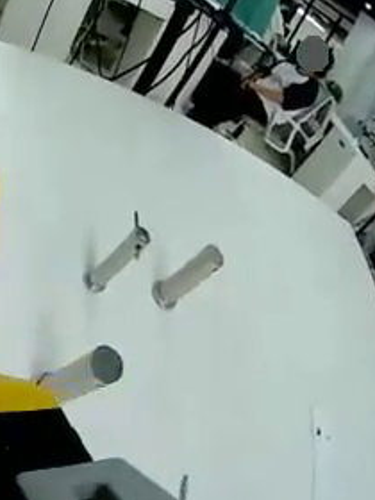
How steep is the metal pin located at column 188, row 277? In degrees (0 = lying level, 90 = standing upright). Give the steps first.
Ends: right column 220, row 251; left column 156, row 301
Axis, left to right (right, down, forward): x=0.66, y=-0.53, z=-0.53
Up: x=0.65, y=-0.54, z=-0.53
Result: 89°
